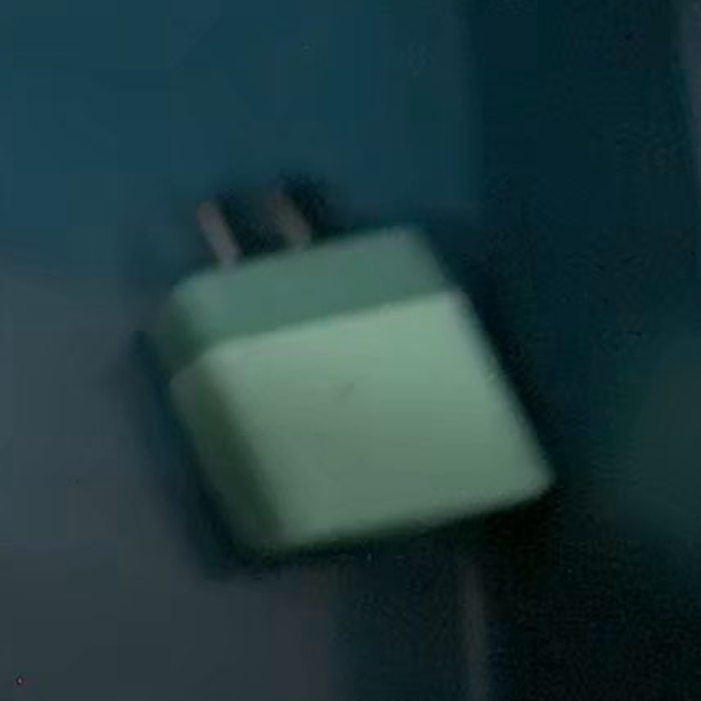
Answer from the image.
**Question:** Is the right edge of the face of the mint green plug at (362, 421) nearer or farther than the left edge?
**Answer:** farther

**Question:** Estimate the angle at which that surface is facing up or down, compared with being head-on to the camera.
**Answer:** 1 degree up

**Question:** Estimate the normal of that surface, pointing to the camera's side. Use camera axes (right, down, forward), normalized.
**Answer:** x=0.33, y=-0.07, z=-0.94

